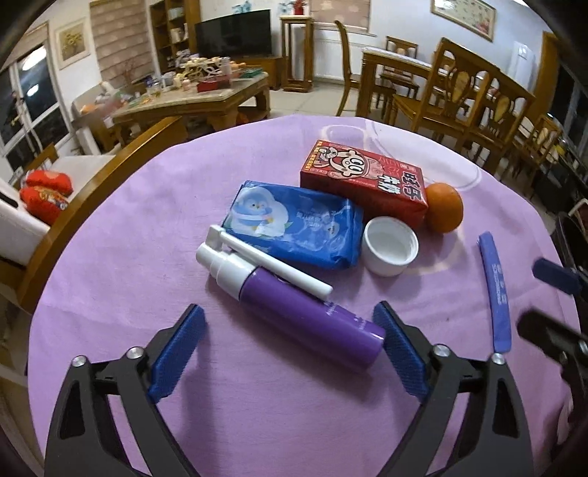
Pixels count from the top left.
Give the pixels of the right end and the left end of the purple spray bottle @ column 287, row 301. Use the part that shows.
column 376, row 357 and column 202, row 238

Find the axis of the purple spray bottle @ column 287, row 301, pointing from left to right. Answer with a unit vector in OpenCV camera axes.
(0.81, 0.47, -0.36)

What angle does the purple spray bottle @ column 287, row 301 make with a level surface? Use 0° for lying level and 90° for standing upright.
2°

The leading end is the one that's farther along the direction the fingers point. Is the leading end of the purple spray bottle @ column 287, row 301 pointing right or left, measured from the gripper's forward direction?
left

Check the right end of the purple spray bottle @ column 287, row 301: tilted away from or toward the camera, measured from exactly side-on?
toward

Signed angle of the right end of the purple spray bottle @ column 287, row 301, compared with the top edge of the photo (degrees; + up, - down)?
-34

